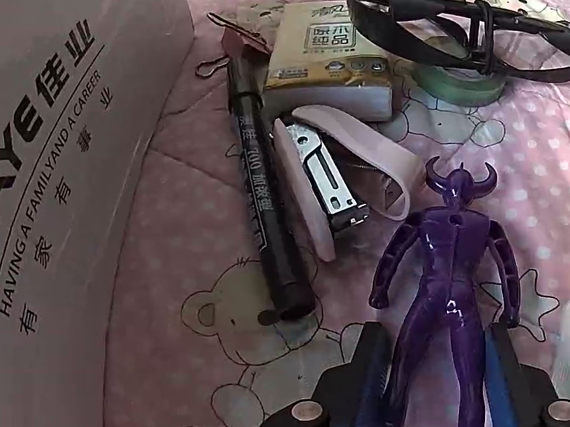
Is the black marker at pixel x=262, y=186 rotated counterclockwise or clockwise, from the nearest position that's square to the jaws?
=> Counterclockwise
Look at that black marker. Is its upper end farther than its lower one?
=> Yes
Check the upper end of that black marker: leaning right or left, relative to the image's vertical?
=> Left
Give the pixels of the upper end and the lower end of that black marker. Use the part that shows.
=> x=238, y=52 and x=299, y=319
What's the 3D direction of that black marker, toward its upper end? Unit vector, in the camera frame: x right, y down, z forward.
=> [-0.23, -0.81, 0.55]
